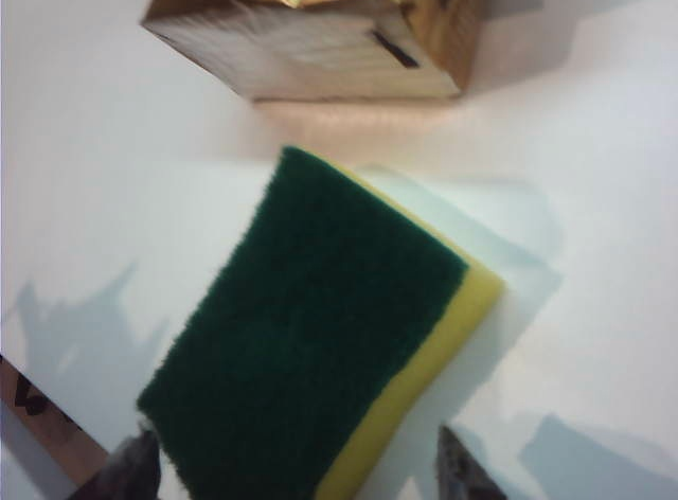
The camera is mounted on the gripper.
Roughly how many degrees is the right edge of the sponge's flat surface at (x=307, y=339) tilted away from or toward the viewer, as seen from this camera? Toward by 39 degrees.
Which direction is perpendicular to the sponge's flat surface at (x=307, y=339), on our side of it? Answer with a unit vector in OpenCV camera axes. [-0.58, -0.16, -0.80]
